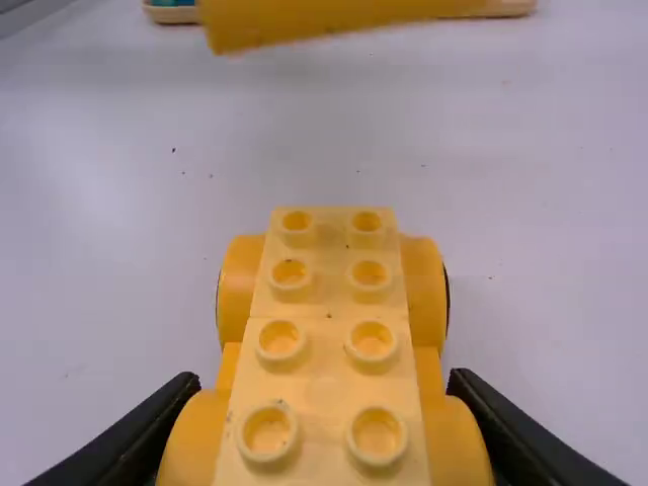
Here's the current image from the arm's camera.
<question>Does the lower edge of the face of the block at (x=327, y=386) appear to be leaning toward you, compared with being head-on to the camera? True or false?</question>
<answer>True</answer>
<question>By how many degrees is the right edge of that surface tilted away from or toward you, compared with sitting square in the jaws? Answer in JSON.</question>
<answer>{"direction": "none", "degrees": 0}</answer>
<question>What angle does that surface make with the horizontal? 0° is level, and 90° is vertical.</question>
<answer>2°</answer>
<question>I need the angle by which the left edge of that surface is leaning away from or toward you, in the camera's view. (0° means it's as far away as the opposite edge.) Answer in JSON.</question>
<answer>{"direction": "away", "degrees": 1}</answer>
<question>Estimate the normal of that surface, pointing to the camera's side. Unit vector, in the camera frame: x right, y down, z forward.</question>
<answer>[-0.02, -0.76, -0.65]</answer>
